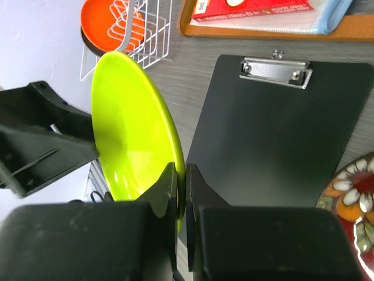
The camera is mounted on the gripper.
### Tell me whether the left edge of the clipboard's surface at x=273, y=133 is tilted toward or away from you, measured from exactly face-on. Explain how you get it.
Normal (right, down, forward): [-0.79, -0.09, -0.61]
Result: away from me

